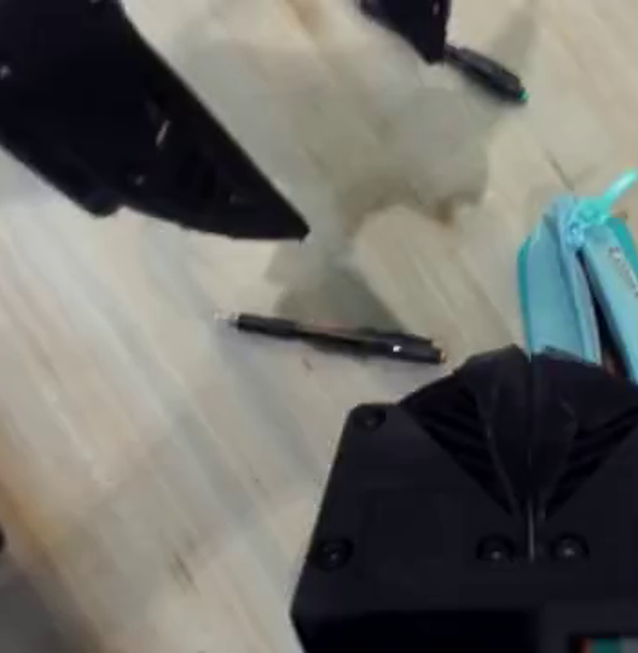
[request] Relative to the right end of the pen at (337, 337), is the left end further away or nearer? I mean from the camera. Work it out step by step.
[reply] Ends: left (219, 320); right (445, 353)
Axis, right to left (right, down, forward): (-0.96, -0.15, 0.23)
Result: further away
